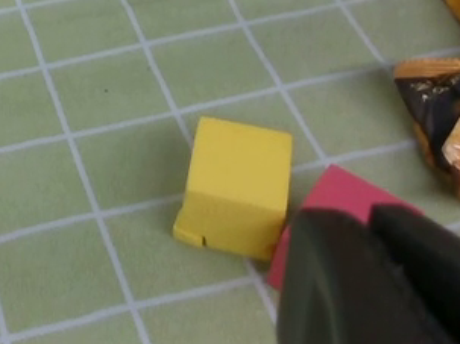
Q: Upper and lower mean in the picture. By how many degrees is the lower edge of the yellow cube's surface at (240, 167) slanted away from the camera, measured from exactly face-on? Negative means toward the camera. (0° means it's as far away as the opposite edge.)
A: -34
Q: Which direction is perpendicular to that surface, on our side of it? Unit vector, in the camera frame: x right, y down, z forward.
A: [0.15, -0.55, -0.82]
